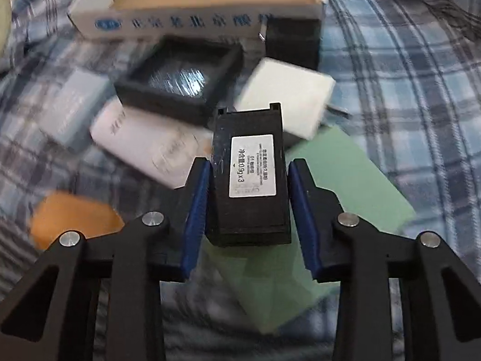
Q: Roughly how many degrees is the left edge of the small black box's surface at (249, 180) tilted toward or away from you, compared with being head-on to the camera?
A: 4 degrees away
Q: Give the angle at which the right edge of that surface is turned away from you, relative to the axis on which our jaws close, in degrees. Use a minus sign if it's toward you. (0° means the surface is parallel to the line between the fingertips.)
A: -4
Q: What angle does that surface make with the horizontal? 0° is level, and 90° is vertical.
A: 6 degrees
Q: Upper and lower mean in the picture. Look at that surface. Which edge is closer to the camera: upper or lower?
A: lower
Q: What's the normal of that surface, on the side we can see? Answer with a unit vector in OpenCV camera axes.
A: [-0.09, -0.43, -0.90]
